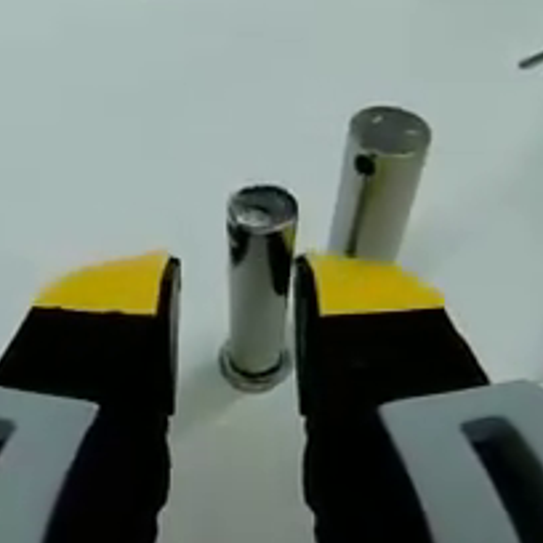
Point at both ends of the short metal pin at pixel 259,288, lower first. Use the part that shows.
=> 256,390 and 262,185
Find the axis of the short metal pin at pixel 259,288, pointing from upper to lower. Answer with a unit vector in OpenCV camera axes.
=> (-0.03, 0.61, 0.79)
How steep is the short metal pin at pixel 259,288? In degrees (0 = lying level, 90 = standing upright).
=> 88°.
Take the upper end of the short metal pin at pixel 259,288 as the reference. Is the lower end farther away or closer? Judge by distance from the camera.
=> Farther away.
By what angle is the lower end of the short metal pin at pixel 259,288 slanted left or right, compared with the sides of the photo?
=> 2° left.
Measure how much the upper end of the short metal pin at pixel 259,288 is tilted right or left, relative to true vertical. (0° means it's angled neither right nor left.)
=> 2° left.
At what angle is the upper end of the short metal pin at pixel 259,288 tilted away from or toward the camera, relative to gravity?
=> 1° toward.
